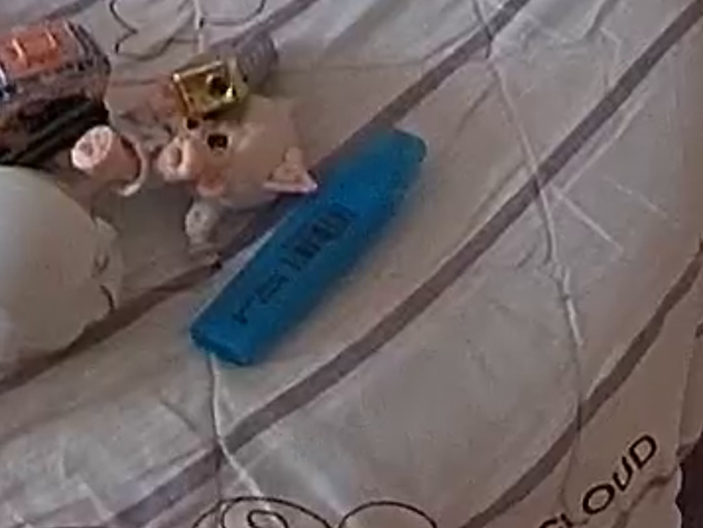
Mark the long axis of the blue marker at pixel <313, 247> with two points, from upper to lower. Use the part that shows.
<407, 131> and <214, 357>
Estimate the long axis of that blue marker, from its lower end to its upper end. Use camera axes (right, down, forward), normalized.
[0.51, -0.72, 0.48]
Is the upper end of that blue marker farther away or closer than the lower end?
Farther away
